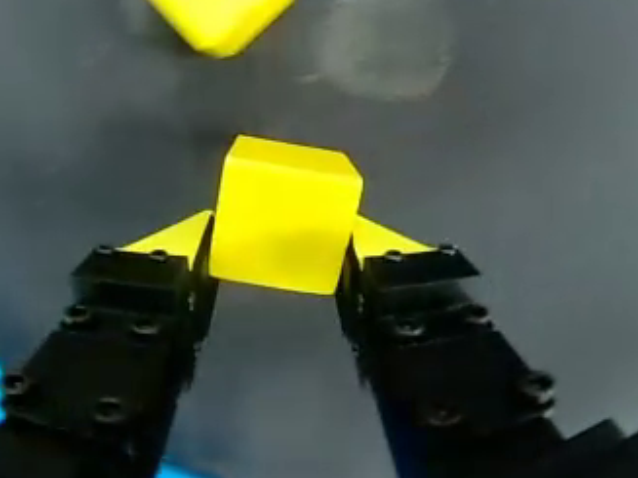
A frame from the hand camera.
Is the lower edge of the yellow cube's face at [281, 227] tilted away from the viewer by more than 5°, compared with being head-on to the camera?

yes

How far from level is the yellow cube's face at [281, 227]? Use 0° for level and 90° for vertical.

7°

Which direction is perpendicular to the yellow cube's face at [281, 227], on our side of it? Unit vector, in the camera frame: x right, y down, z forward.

[0.02, 0.46, -0.89]

